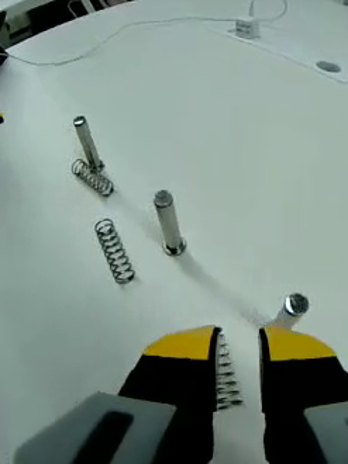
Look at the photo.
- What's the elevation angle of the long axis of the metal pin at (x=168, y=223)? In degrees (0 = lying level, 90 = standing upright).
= 89 deg
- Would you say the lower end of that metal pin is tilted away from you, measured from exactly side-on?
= yes
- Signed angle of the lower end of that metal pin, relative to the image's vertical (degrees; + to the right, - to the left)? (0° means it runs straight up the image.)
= 14
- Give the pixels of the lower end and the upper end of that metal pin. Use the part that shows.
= (x=177, y=255) and (x=160, y=190)
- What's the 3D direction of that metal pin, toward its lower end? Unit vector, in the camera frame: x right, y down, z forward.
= x=0.13, y=0.53, z=0.84
